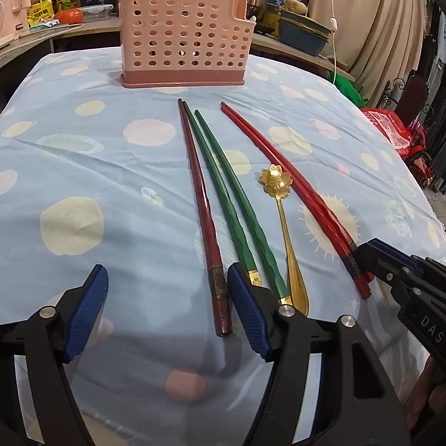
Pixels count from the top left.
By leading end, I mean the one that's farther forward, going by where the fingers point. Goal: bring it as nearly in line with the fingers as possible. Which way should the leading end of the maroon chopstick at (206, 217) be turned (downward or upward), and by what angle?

turn it 38° down

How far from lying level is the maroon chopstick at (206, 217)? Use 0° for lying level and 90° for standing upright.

0°

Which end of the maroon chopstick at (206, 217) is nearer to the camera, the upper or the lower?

lower

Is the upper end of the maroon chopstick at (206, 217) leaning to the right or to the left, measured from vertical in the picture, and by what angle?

11° left

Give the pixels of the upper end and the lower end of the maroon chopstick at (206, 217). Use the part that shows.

(179, 99) and (224, 336)

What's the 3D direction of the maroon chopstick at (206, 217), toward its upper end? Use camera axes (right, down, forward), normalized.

x=-0.20, y=-0.84, z=0.51

